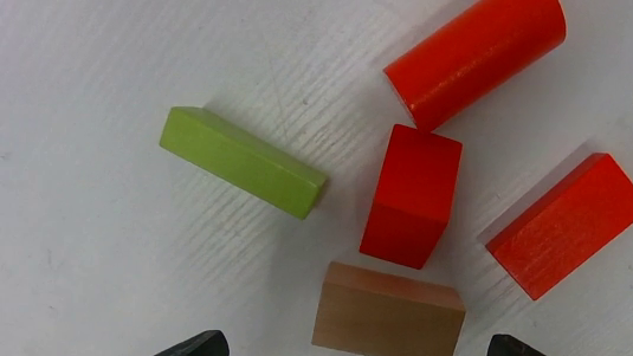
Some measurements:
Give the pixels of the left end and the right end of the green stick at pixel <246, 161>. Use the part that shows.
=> <165, 120> and <319, 198>
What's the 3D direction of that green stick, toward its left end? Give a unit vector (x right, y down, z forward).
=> [-0.89, -0.44, 0.05]
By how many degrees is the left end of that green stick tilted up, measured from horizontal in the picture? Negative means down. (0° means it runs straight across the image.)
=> 27
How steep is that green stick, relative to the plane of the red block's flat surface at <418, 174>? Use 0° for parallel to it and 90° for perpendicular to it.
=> 7 degrees
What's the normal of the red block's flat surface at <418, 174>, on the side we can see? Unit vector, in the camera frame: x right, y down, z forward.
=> [0.07, -0.52, -0.85]
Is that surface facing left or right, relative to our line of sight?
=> right
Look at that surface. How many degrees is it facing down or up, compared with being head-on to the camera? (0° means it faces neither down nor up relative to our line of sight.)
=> 33 degrees up
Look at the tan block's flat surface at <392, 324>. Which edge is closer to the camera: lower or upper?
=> upper
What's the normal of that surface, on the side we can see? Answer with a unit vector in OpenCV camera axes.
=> [-0.12, 0.11, -0.99]
